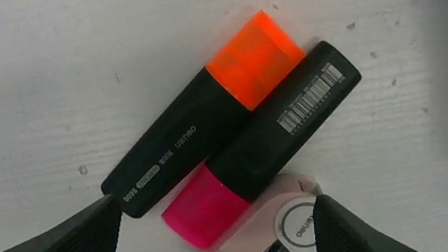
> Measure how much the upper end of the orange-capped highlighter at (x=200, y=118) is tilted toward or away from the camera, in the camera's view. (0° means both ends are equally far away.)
14° toward
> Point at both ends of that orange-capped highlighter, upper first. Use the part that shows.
(x=284, y=32) and (x=117, y=205)
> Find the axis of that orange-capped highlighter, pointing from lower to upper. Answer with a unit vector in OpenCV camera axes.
x=0.69, y=-0.70, z=-0.20
